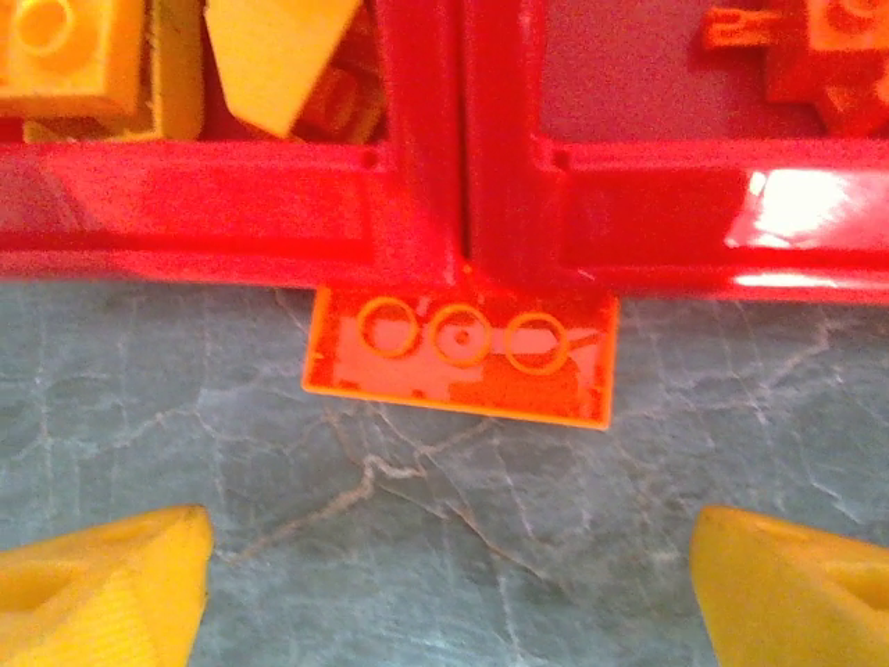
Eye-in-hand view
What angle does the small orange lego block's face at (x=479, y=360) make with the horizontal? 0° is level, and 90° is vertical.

5 degrees

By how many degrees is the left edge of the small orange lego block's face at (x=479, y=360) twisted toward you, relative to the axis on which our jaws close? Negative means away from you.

-8

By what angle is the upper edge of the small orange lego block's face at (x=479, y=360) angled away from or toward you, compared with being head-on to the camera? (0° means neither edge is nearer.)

3 degrees toward

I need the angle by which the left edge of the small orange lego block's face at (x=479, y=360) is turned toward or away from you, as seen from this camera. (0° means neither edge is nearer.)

5 degrees away

